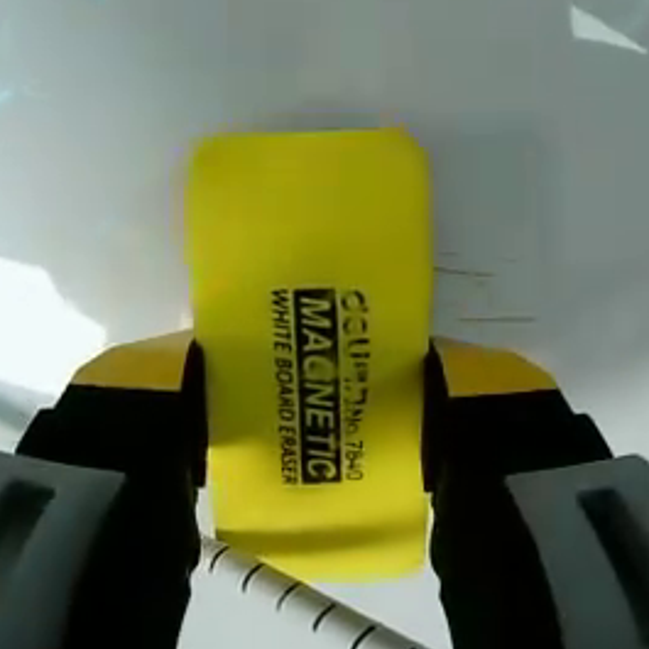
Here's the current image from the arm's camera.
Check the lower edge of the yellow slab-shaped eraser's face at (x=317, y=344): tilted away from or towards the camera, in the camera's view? Away from the camera
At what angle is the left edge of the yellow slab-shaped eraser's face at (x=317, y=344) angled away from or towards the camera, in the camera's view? 1 deg towards the camera
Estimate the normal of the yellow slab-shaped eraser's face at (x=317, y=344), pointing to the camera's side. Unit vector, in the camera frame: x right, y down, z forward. [0.03, 0.18, -0.98]
